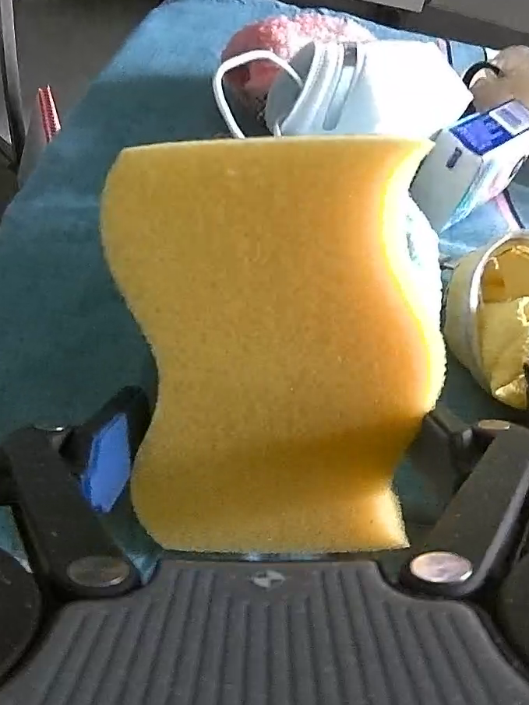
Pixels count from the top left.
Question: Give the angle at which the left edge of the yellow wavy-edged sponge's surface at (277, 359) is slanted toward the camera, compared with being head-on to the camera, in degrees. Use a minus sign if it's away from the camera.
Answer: -2

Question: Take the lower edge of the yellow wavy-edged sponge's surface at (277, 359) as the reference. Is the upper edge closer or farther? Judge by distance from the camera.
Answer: Closer.

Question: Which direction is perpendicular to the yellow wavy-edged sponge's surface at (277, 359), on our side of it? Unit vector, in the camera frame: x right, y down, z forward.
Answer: [-0.06, 0.38, -0.92]

